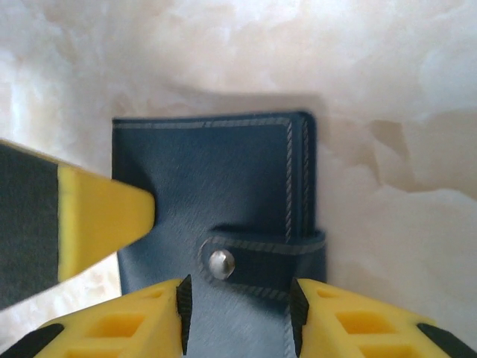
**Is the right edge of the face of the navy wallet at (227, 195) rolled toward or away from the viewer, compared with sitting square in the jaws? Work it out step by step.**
Normal (right, down, forward): [-0.47, 0.03, -0.88]
Line between the fingertips: [1.00, 0.00, 0.00]
Result: toward the viewer

